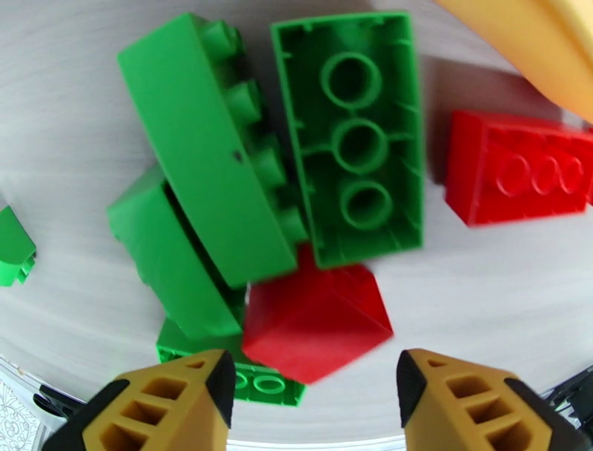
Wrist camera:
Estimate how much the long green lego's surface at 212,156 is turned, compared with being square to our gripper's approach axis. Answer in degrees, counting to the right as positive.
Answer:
2
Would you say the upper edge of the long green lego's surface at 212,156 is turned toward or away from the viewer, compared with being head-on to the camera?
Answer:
Toward.
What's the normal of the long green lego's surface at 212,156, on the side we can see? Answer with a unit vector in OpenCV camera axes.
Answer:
[0.01, 0.48, -0.88]
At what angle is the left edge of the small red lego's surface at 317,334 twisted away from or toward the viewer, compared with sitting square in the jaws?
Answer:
3 deg toward.
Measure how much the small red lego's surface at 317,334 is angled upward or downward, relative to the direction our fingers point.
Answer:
1 deg up.
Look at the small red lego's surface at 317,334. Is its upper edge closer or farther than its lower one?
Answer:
Closer.
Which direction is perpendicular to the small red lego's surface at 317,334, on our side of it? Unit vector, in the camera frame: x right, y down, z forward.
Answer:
[0.03, 0.46, -0.88]
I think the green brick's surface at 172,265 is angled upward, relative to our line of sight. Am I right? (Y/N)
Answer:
N
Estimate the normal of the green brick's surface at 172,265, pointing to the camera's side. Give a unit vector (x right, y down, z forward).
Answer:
[0.02, 0.47, -0.88]
